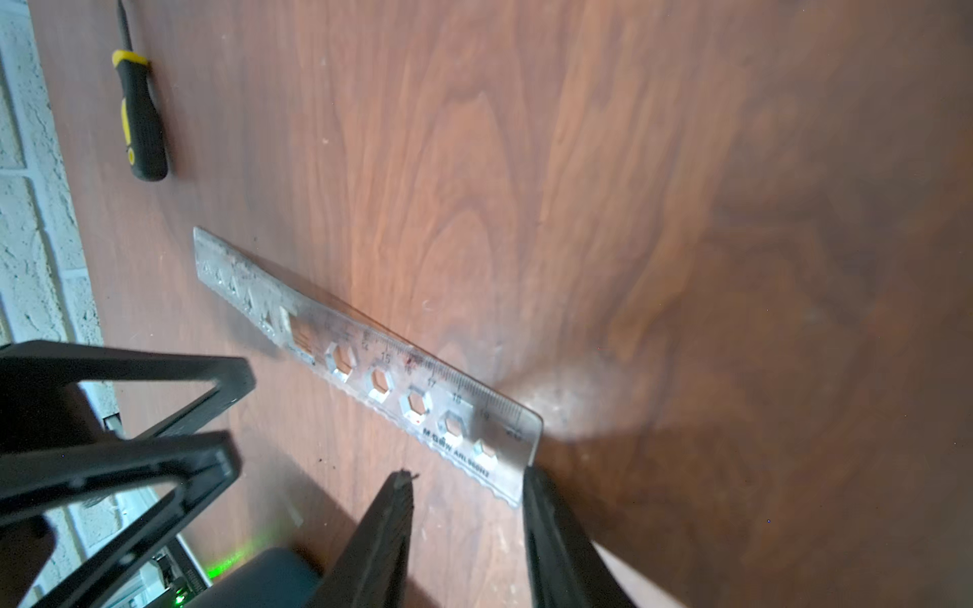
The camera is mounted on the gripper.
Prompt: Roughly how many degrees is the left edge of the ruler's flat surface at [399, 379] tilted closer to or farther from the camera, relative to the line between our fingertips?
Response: Farther by 32°.

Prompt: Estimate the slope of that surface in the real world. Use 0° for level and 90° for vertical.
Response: 0°.

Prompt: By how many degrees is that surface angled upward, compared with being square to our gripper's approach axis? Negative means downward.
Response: 12

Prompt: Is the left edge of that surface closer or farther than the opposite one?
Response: Farther.

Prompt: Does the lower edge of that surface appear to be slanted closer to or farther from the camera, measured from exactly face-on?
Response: Farther.

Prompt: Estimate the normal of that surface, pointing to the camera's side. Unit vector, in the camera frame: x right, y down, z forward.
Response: [-0.51, 0.21, -0.84]

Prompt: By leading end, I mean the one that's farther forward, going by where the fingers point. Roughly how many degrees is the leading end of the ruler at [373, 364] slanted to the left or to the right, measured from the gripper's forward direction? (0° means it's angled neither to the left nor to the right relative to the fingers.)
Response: Left by 57°.

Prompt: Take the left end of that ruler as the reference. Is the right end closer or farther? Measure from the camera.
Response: Closer.

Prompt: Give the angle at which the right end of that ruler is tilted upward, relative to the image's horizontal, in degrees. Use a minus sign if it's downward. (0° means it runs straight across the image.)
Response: -31

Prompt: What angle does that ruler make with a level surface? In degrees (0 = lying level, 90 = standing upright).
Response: 0°.

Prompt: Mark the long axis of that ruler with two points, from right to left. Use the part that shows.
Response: [535, 462] and [178, 247]

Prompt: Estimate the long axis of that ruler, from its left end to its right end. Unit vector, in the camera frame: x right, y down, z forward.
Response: [0.85, 0.31, -0.43]

